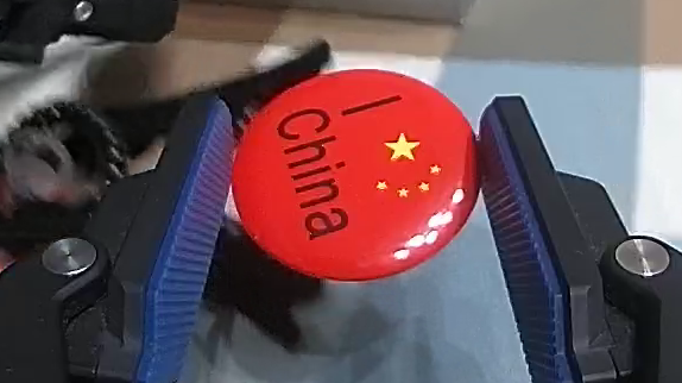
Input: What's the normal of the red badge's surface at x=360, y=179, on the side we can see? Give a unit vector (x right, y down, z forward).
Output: (-0.06, -0.52, -0.85)
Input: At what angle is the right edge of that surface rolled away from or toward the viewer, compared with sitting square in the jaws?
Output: 3° toward the viewer
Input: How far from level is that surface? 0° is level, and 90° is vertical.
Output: 11°
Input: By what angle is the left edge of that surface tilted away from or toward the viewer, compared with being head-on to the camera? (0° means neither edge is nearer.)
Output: 3° away from the viewer
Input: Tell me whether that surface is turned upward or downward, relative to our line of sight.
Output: Upward
